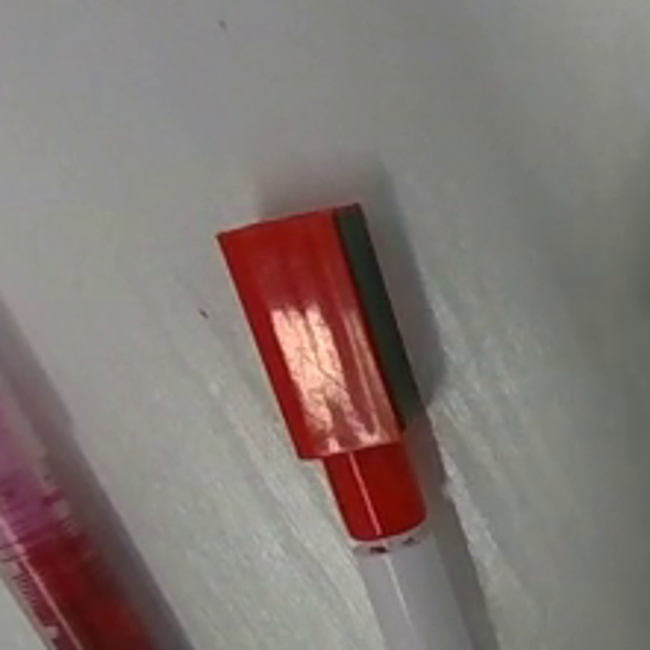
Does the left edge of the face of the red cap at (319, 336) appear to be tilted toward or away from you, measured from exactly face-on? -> Away
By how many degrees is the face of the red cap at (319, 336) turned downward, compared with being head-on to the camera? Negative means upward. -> 10
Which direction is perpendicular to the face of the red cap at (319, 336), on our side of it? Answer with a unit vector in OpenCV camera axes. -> [-0.27, 0.16, -0.95]
